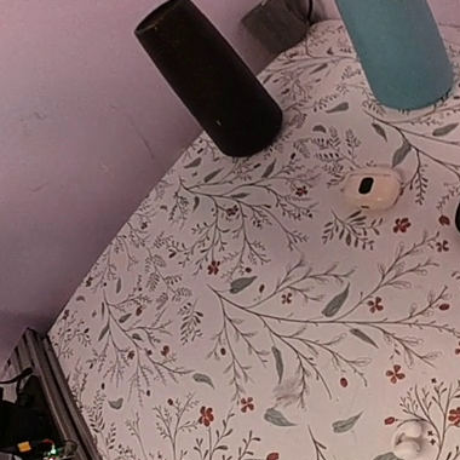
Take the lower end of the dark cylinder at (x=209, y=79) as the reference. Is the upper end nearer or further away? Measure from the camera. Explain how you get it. Ends: upper (x=154, y=9); lower (x=263, y=149)
Axis, lower to upper (right, down, forward): x=-0.57, y=-0.56, z=-0.60
Result: nearer
